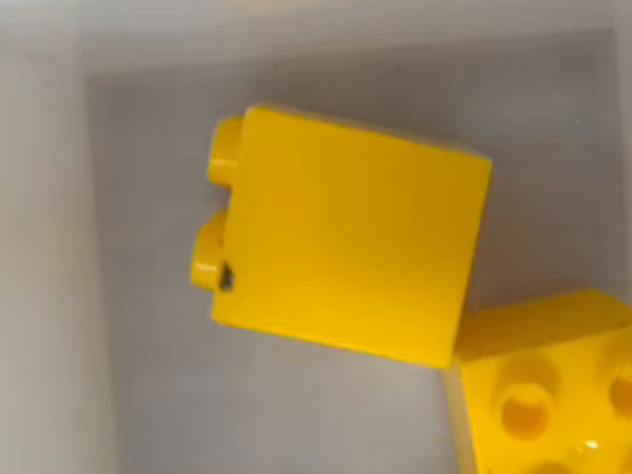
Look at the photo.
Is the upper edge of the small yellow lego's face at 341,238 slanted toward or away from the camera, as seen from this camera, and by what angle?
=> toward the camera by 4 degrees
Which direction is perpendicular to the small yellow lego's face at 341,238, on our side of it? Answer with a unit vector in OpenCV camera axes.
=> (-0.02, 0.07, -1.00)
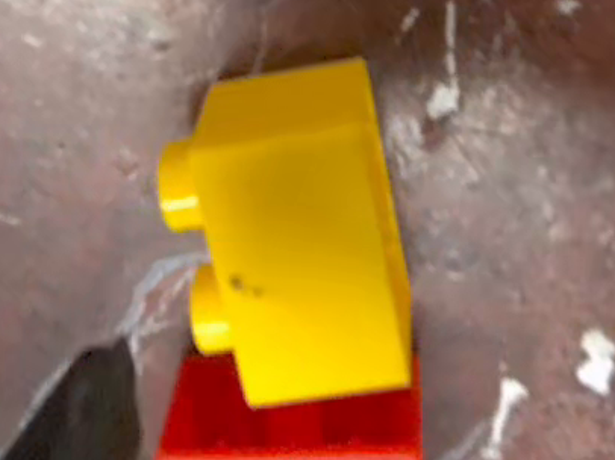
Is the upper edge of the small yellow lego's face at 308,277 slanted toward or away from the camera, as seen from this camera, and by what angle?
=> toward the camera by 38 degrees
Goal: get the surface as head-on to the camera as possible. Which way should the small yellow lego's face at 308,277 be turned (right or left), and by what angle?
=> turn it right by 7 degrees
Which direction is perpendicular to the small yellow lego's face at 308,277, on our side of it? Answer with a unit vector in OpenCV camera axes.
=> (-0.10, 0.58, -0.81)
